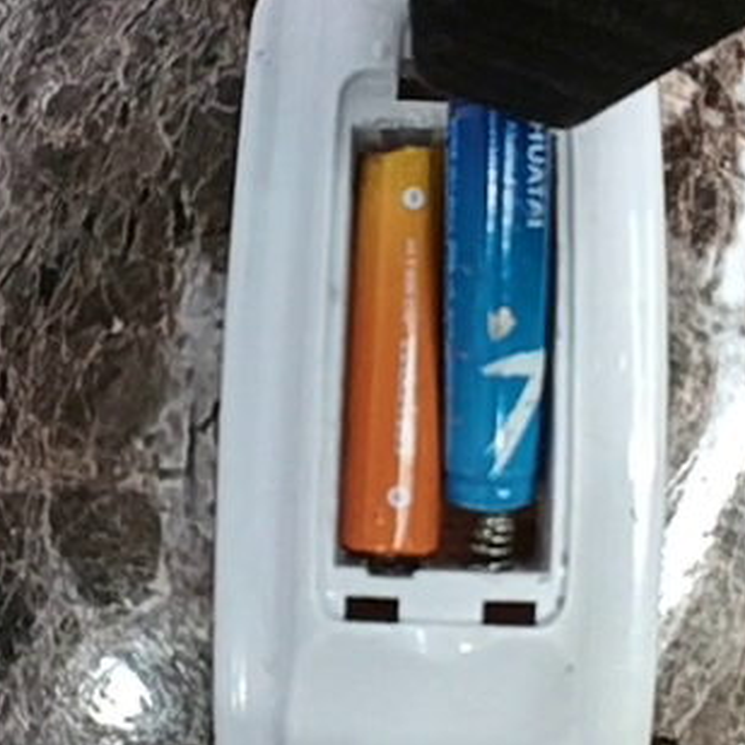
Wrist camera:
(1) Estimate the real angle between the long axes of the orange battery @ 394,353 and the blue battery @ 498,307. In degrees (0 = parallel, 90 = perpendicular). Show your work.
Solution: Ends: upper 399,147; lower 391,558
Axis, lower to upper (right, down, forward): x=0.02, y=-1.00, z=0.10
Other ends: upper 498,101; lower 494,512
Other axis, lower to upper: x=0.02, y=-1.00, z=0.00
Result: 6°
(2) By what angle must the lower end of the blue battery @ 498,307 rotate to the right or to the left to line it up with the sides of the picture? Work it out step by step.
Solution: Ends: lower 494,512; upper 498,101
Result: turn it 1° to the right
